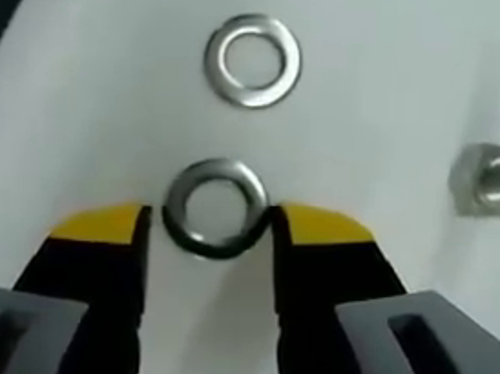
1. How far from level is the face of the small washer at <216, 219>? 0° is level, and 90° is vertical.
1 degree
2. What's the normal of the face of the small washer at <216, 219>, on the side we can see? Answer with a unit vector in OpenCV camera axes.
(0.11, -0.02, -0.99)
